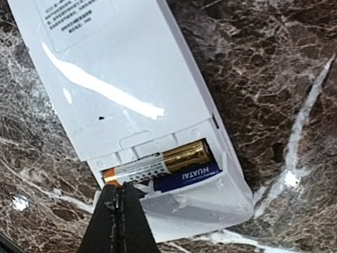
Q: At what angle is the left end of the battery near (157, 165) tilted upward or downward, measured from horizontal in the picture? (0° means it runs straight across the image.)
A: 17° downward
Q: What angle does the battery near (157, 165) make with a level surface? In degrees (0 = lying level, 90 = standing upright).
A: 1°
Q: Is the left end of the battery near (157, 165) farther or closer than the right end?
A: farther
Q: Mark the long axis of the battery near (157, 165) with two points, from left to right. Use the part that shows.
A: (104, 179) and (209, 147)
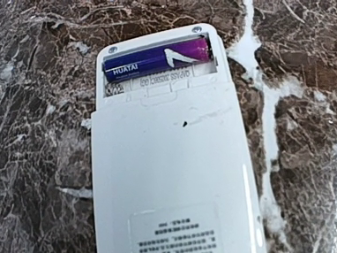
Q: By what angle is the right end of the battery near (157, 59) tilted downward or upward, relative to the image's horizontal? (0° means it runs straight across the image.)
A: 15° upward
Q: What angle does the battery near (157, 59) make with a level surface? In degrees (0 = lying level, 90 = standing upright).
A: 0°
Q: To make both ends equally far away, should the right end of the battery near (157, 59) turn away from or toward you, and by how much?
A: turn it 7° away from me
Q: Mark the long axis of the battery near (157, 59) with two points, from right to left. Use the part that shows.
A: (210, 47) and (104, 74)
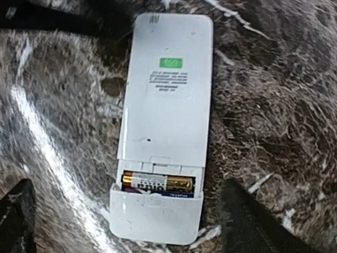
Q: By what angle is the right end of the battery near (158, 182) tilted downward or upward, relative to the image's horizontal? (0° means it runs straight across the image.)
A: 6° downward
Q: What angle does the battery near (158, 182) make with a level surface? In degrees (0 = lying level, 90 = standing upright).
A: 0°
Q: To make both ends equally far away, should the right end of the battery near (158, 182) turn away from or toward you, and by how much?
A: turn it 4° away from me
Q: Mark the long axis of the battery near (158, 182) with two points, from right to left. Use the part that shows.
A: (194, 185) and (122, 178)
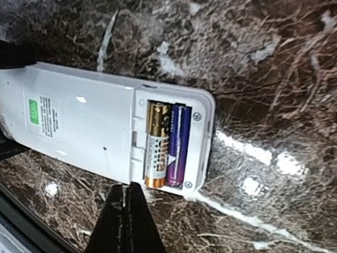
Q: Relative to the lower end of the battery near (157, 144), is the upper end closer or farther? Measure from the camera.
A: closer
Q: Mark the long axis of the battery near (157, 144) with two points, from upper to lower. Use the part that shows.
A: (160, 101) and (153, 187)
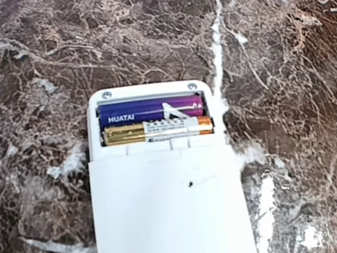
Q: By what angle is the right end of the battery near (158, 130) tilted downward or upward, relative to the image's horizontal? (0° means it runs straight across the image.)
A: 7° upward
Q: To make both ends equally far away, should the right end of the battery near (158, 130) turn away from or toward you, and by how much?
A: turn it 6° toward me
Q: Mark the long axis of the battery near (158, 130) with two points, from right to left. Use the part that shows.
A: (212, 124) and (103, 138)
